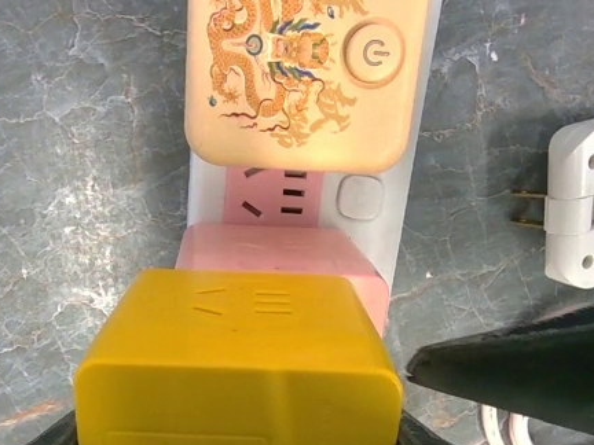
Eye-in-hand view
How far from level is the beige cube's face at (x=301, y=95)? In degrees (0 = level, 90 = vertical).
5°
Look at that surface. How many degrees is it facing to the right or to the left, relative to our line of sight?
5° right
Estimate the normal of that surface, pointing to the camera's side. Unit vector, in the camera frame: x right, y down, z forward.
(0.08, 0.20, -0.98)
